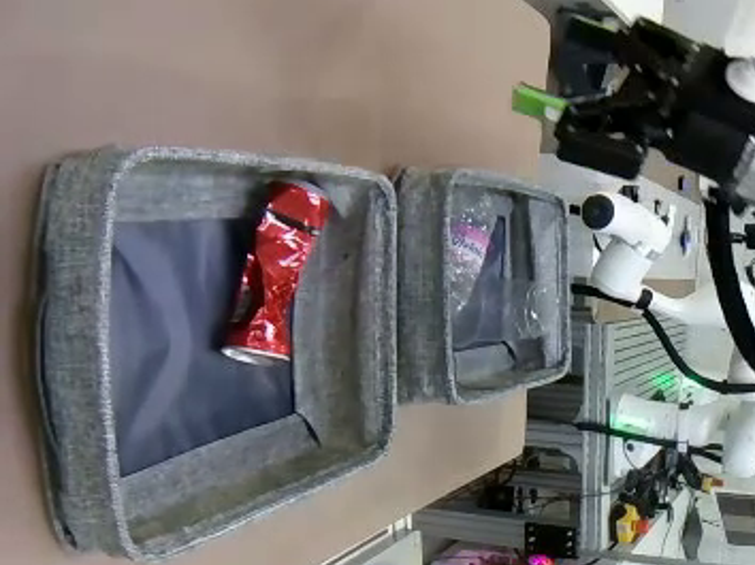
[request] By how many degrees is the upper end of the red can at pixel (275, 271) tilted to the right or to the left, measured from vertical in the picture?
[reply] 19 degrees to the right
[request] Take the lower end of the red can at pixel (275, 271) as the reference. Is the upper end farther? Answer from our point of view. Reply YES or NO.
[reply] YES
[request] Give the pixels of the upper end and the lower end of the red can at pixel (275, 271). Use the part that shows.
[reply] (307, 183) and (247, 361)
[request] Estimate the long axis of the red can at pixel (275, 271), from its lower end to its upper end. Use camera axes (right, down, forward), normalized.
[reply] (0.29, -0.93, 0.22)
